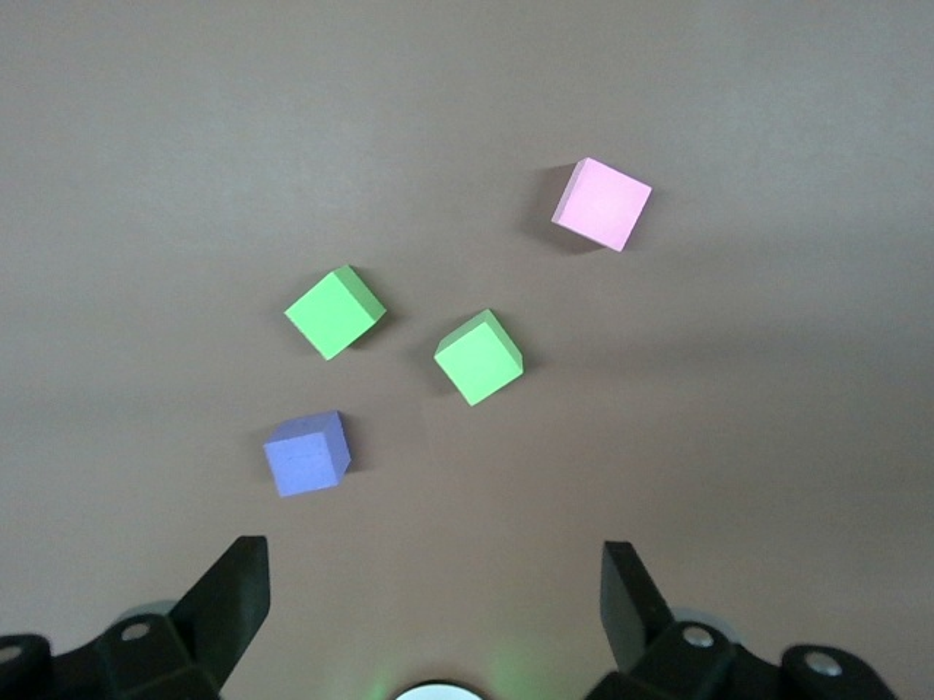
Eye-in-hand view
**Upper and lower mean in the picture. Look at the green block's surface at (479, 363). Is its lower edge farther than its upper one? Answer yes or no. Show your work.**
Normal (right, down, forward): x=-0.04, y=0.23, z=-0.97
Result: yes

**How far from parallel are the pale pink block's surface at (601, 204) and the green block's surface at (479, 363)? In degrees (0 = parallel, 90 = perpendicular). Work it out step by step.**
Normal (right, down, forward): x=-0.04, y=0.22, z=-0.97
Other normal: x=-0.04, y=0.23, z=-0.97
Result: 0°

